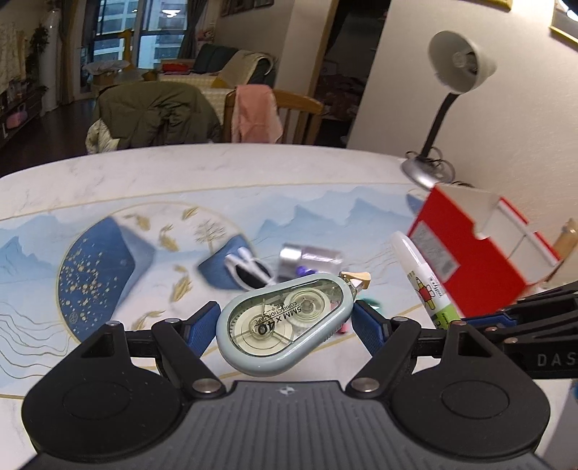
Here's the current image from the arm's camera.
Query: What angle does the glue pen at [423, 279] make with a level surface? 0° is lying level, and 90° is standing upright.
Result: 11°.
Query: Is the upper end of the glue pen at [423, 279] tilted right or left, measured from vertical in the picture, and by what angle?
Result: Left by 30°.
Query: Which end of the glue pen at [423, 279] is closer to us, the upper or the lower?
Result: Lower.
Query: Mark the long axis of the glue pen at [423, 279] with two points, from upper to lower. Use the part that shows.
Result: [394, 232] and [448, 327]
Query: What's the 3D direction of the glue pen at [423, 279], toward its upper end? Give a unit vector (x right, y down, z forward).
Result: (-0.35, -0.79, 0.51)
